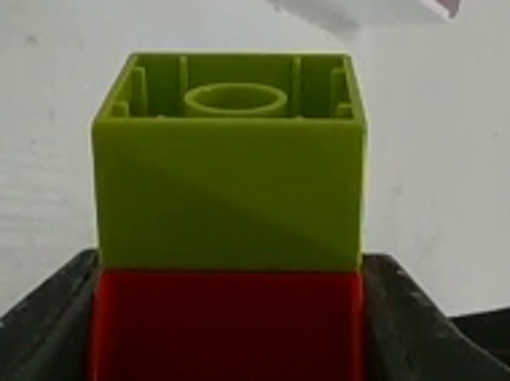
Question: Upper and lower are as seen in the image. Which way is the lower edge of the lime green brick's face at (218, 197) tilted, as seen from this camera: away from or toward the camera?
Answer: Away.

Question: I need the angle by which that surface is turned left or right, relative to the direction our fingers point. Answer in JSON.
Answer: {"direction": "right", "degrees": 3}

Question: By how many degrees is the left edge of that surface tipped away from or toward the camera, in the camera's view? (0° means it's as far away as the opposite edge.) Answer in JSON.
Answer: {"direction": "away", "degrees": 2}

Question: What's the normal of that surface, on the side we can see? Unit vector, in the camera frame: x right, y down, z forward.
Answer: x=0.00, y=0.37, z=-0.93

